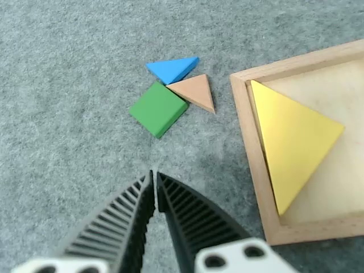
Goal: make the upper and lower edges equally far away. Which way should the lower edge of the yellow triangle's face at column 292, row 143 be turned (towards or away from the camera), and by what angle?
turn it 20 deg away from the camera
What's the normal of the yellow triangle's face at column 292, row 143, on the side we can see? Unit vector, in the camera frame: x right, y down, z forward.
(-0.26, -0.37, -0.89)
